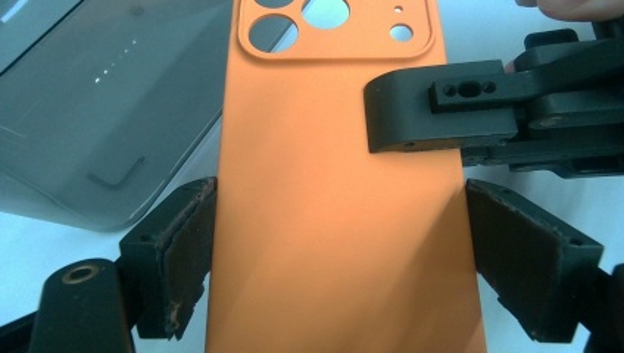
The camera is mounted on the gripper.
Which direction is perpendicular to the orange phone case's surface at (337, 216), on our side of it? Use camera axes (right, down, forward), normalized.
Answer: x=-0.01, y=-0.22, z=-0.98
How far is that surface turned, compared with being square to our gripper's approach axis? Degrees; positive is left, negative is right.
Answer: 1
